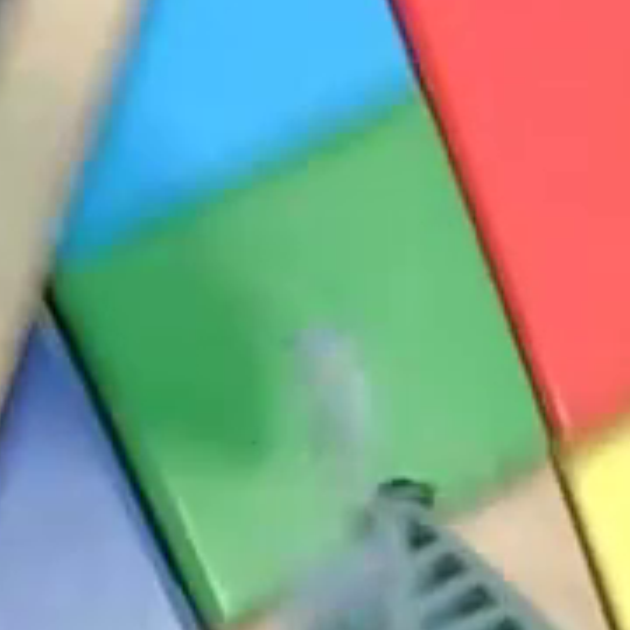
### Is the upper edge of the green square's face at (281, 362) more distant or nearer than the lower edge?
nearer

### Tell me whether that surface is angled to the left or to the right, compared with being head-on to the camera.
right

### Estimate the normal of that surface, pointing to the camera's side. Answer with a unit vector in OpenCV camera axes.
(0.42, 0.18, -0.89)

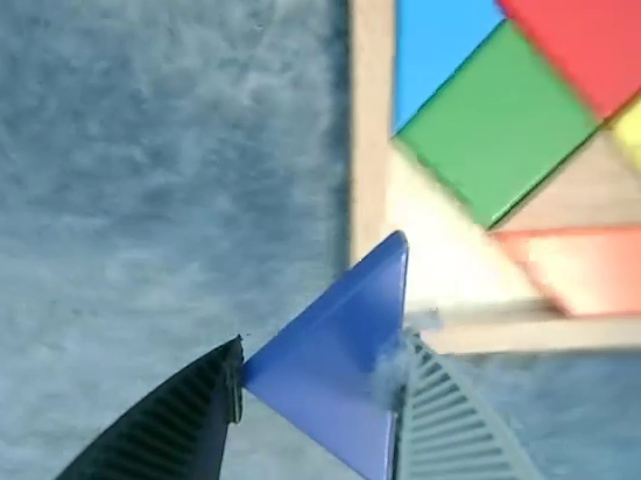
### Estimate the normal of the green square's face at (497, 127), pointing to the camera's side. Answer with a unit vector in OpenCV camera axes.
(0.09, 0.24, -0.97)

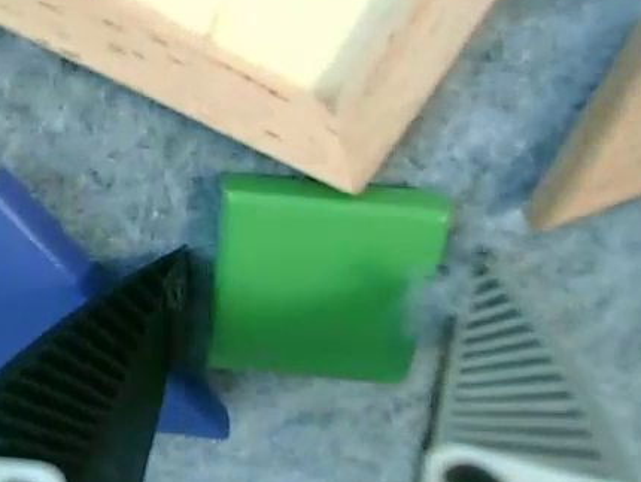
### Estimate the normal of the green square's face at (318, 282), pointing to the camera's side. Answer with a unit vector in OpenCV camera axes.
(0.09, 0.49, -0.87)

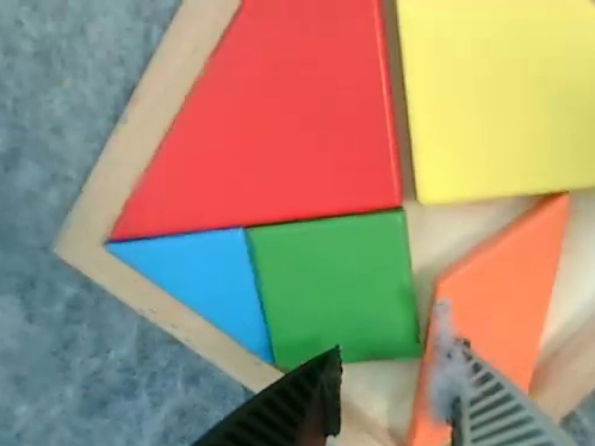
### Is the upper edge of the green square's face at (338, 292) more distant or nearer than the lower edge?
nearer

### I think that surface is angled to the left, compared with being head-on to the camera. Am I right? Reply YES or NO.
YES

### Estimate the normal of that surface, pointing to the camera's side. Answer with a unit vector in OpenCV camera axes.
(-0.22, 0.20, -0.96)

